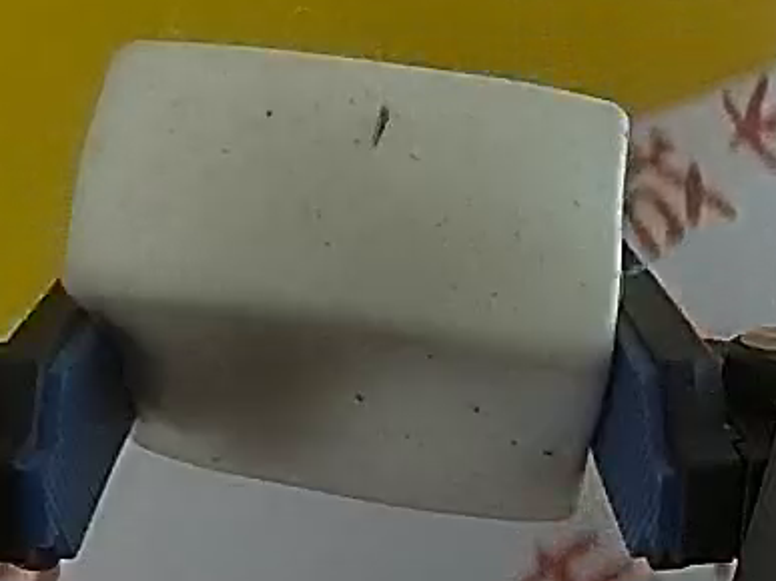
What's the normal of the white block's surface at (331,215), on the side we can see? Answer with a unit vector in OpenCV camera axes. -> (-0.01, -0.39, -0.92)
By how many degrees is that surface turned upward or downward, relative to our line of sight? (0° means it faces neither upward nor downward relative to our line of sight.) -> 26 deg up.
